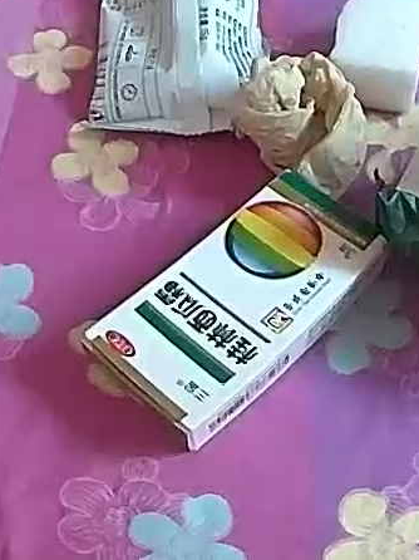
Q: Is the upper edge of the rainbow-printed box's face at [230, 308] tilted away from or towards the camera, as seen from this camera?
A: Away
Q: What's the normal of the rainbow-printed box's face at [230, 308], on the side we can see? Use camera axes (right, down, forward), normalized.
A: x=-0.01, y=-0.44, z=-0.90
